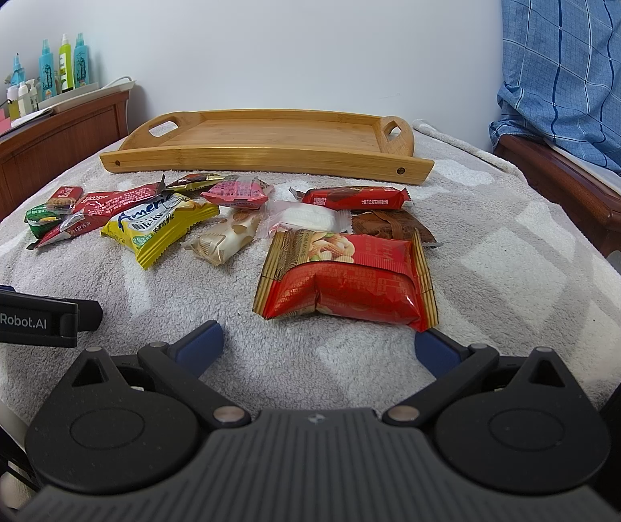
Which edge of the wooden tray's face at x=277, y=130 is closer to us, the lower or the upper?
Lower
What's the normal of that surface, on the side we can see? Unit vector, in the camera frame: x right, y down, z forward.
(0.03, -0.80, -0.59)
